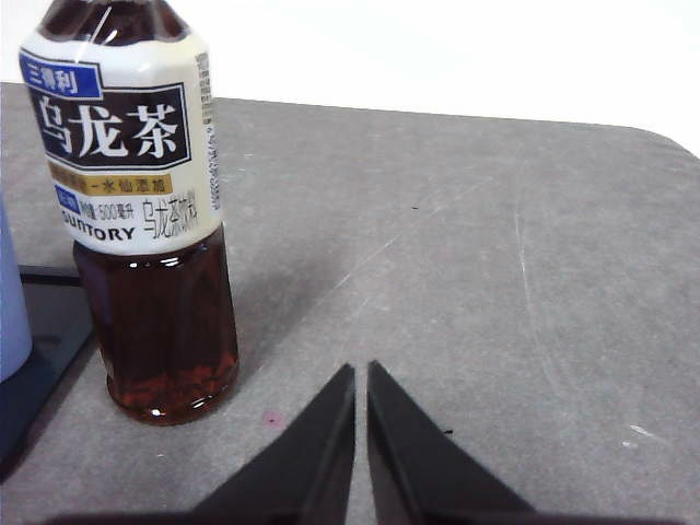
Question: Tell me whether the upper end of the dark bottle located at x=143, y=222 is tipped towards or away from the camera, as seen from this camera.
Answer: towards

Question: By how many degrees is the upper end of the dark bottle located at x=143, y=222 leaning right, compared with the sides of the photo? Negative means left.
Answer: -12

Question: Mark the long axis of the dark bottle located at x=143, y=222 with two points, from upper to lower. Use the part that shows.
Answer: x=95, y=0 and x=186, y=421

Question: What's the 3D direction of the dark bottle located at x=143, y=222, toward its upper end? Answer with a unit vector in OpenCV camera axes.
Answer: [0.05, -0.82, -0.58]

